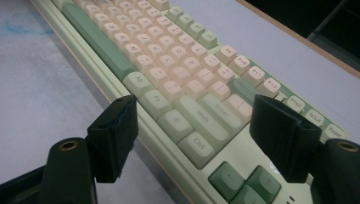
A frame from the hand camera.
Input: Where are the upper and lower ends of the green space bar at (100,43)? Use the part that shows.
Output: (65,4) and (130,75)
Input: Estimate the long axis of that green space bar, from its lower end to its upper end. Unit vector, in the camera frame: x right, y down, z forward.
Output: x=-0.66, y=-0.67, z=0.34
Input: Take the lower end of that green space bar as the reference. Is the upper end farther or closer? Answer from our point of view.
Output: Farther.
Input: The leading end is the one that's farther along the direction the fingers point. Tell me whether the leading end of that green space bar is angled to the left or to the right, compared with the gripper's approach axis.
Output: Left.
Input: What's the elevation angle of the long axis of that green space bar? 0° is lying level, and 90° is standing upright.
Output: 0°.
